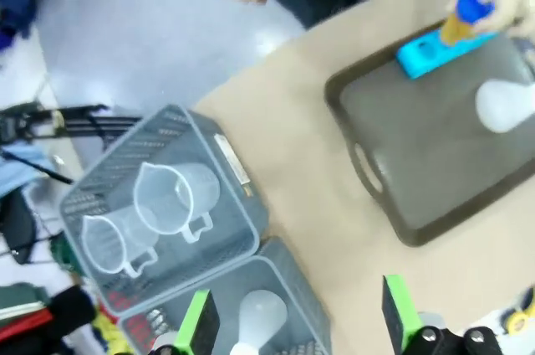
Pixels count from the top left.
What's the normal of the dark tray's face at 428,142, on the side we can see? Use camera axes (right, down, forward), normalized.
[-0.21, 0.10, -0.97]

